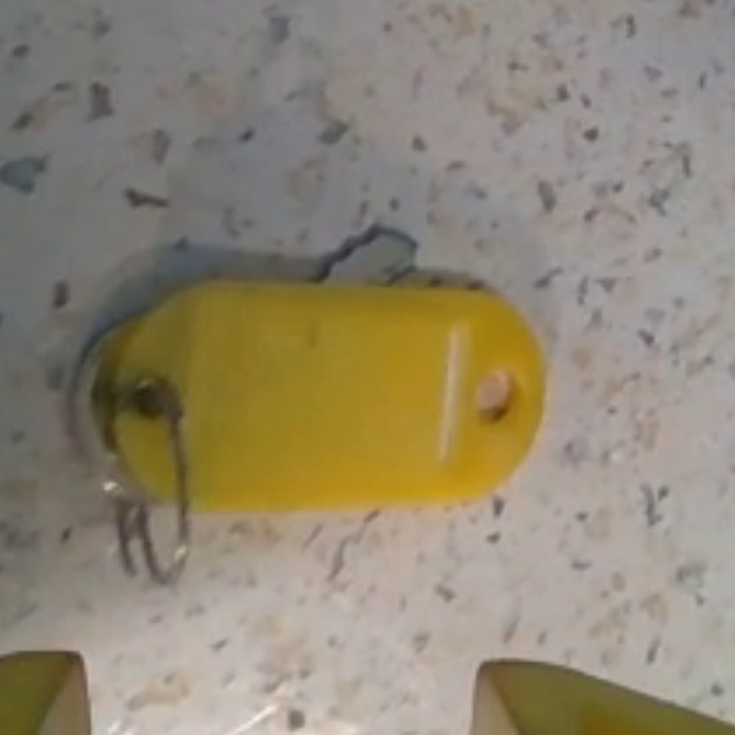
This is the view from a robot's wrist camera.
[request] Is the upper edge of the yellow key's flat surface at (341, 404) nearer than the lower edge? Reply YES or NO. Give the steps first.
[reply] Normal (right, down, forward): x=0.51, y=0.10, z=-0.85
Result: YES
